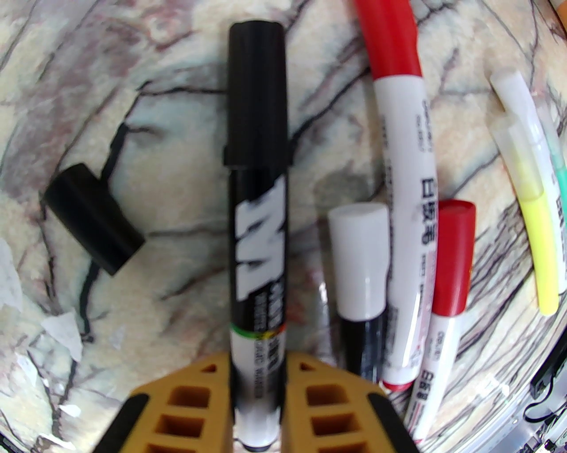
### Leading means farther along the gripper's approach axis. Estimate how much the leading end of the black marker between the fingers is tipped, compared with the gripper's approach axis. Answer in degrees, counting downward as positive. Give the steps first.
Ends: upper column 257, row 20; lower column 260, row 451
Axis, lower to upper (right, down, forward): [0.01, -0.98, -0.20]
Fingers: [-0.12, -0.48, 0.87]
Result: -73

